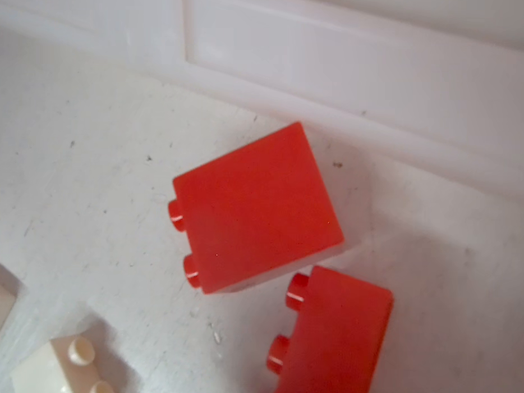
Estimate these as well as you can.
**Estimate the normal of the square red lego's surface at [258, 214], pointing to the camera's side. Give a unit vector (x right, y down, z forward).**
(-0.22, -0.23, -0.95)

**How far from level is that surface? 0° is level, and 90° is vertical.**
1°

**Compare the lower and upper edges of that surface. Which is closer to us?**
the lower edge

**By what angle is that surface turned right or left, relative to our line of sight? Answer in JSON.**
{"direction": "left", "degrees": 13}

